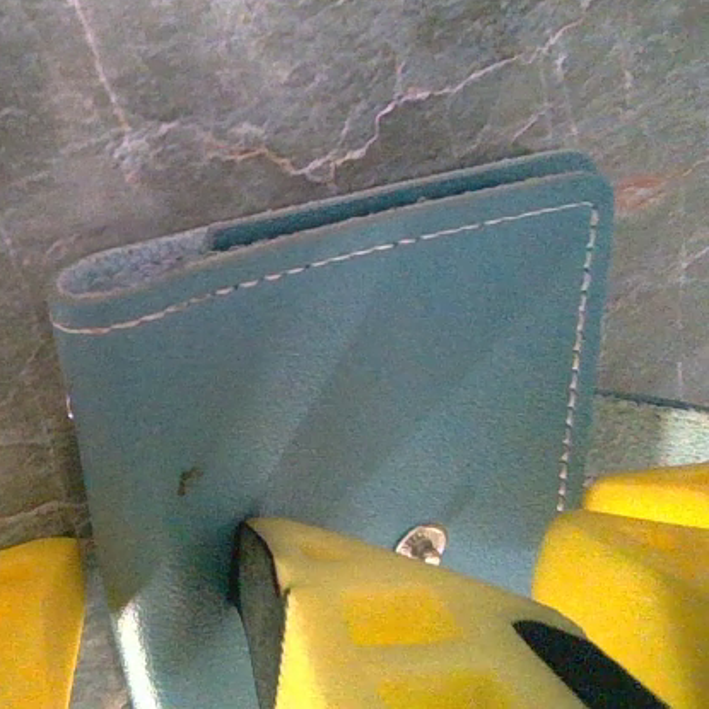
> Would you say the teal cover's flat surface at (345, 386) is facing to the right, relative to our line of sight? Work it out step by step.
Normal (right, down, forward): (0.55, 0.39, -0.74)
Result: Yep
